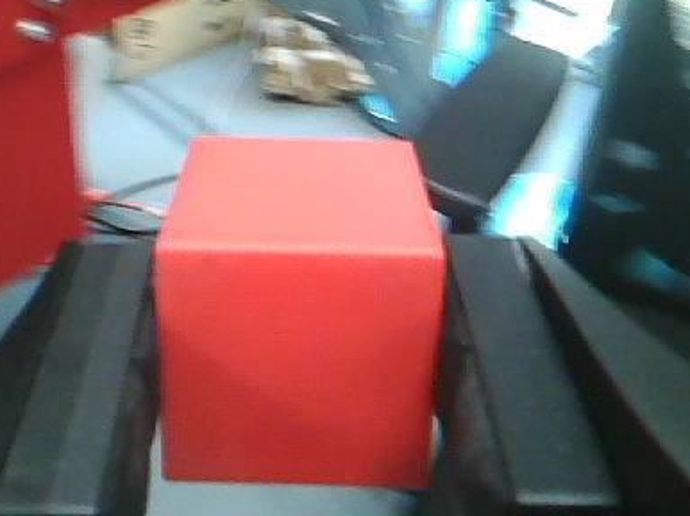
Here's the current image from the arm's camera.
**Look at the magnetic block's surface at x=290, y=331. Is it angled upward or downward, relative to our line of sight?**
down

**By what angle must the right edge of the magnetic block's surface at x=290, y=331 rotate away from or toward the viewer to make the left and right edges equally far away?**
0 deg

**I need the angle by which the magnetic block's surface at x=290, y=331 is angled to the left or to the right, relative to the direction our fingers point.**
1 deg left

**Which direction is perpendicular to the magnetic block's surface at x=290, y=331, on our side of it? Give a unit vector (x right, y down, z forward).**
x=0.05, y=0.51, z=-0.86

